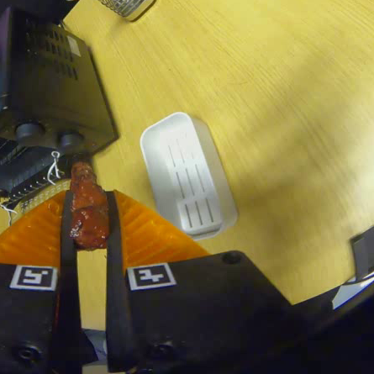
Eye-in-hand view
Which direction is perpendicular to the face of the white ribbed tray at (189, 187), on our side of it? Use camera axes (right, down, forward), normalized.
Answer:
[-0.43, 0.06, -0.90]
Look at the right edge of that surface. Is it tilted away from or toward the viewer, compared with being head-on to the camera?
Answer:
Toward
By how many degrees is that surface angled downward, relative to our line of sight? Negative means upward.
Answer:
4
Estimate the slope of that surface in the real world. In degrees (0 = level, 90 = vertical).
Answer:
4°
